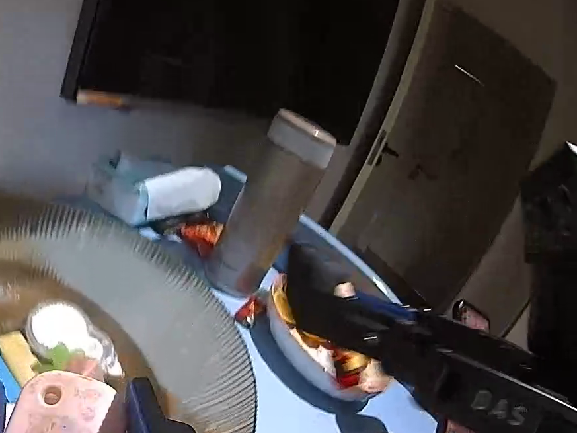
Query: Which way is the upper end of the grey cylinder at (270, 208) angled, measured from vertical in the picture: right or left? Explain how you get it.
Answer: Ends: upper (313, 123); lower (221, 290)
Result: right
